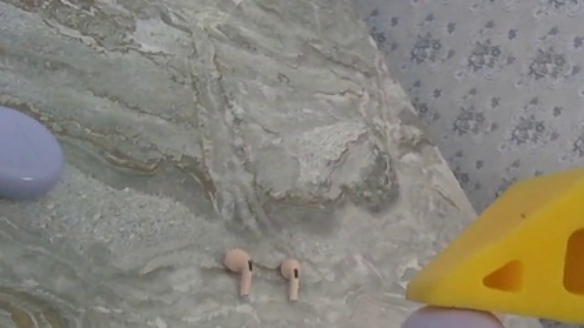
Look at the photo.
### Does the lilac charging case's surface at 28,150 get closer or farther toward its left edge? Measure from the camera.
Closer

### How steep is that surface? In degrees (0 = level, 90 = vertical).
3°

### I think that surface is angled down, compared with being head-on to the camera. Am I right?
No

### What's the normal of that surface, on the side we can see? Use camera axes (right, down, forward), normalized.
[0.61, -0.50, -0.61]

